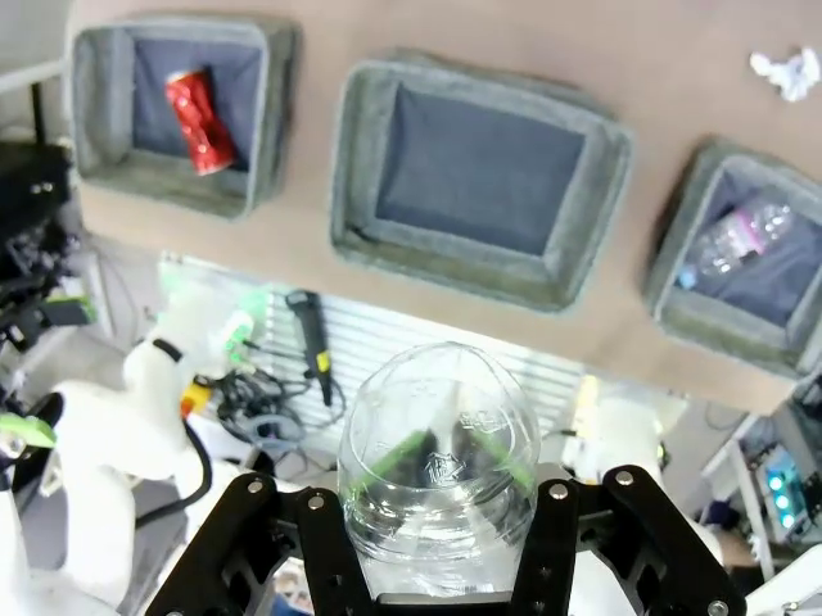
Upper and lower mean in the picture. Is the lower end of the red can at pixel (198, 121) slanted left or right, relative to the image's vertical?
Right.
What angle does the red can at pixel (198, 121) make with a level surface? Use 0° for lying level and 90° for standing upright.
4°.
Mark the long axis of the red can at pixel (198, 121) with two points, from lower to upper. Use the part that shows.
(217, 171) and (181, 70)
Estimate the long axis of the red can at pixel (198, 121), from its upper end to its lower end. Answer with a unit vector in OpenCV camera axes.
x=0.20, y=0.80, z=0.57
